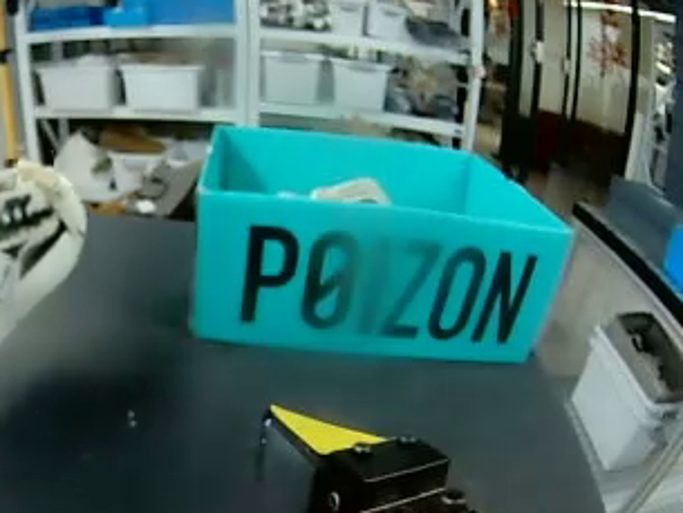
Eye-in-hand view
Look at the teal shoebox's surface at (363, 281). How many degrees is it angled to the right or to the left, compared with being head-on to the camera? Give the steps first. Normal (right, down, forward): x=0.14, y=0.45, z=-0.88
Result: 11 deg to the right
